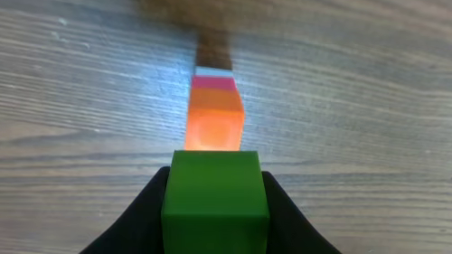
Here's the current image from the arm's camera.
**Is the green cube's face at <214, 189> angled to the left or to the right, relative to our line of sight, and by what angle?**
5° to the right

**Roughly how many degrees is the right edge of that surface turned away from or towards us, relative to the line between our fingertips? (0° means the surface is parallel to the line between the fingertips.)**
6° away from us

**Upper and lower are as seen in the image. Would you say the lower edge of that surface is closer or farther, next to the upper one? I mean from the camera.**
closer

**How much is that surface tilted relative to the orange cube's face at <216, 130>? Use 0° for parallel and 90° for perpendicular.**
73°

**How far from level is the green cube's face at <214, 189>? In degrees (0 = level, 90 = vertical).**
80°

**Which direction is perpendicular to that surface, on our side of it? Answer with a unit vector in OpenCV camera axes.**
[0.08, -0.78, -0.62]

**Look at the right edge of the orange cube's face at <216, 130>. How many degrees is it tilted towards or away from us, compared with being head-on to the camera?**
0°

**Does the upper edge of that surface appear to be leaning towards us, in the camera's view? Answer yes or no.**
yes

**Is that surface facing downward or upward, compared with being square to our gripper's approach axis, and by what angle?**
19° upward

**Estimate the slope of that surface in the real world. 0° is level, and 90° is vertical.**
8°

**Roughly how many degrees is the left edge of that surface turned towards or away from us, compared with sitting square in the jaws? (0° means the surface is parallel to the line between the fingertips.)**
4° towards us

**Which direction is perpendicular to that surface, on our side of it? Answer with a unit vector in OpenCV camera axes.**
[0.03, 0.37, -0.93]

